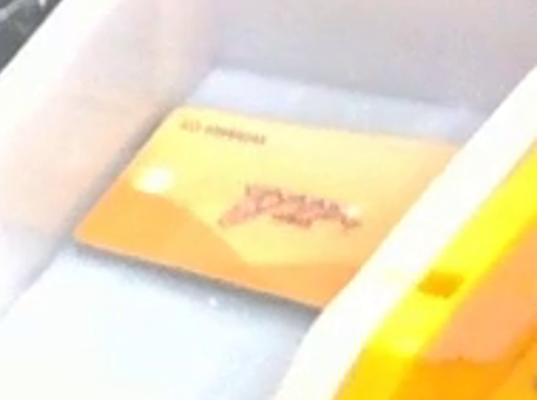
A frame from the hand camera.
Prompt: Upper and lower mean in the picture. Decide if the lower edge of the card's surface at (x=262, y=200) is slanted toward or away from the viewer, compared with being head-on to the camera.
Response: Toward

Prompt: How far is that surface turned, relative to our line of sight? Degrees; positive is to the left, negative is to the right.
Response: 2

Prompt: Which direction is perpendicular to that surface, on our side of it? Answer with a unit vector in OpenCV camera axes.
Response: (-0.03, -0.64, -0.77)

